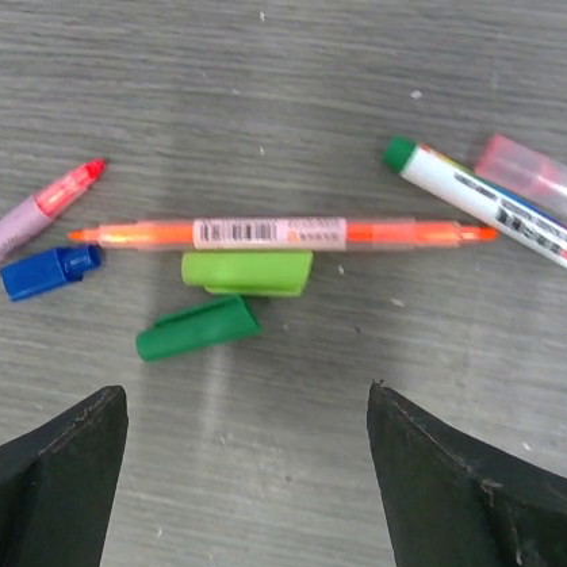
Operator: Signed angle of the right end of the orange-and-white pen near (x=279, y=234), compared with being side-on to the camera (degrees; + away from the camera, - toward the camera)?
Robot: -6
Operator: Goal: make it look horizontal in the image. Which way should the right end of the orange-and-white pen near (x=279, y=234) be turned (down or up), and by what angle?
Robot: 0 degrees
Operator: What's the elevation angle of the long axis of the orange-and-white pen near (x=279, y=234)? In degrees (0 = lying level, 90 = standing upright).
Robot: 0 degrees
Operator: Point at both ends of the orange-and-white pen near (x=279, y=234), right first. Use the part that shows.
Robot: (x=497, y=235) and (x=69, y=235)
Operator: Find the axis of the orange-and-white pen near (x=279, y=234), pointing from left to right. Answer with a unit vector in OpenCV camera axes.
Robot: [1.00, 0.01, -0.08]
